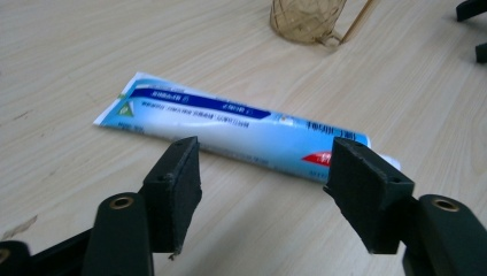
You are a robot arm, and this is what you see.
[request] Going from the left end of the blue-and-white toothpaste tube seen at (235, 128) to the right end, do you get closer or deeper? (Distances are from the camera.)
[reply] closer
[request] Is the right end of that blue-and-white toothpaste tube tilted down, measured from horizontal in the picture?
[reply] yep
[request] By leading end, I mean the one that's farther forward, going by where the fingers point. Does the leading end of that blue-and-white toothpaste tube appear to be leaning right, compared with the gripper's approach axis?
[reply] nope
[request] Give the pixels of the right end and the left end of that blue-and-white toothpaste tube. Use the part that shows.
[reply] (363, 166) and (102, 89)
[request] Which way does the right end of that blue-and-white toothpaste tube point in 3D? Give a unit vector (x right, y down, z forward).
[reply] x=0.94, y=0.28, z=-0.19
